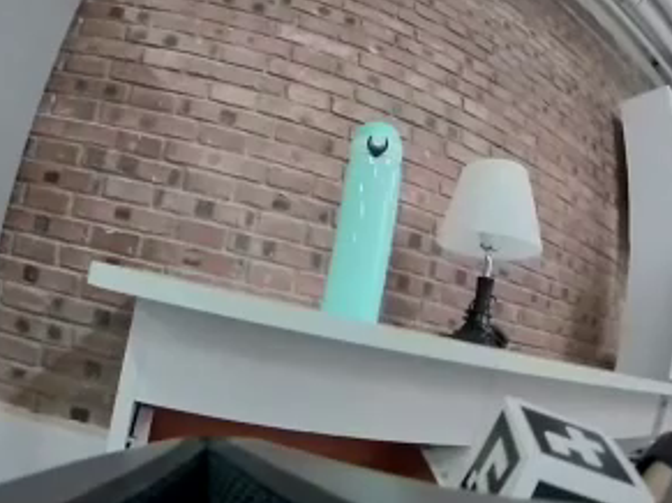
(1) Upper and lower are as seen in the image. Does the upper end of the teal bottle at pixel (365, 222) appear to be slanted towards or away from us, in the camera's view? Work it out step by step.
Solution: Ends: upper (377, 122); lower (349, 318)
Axis, lower to upper (right, down, forward): x=0.16, y=-0.98, z=0.10
Result: Away
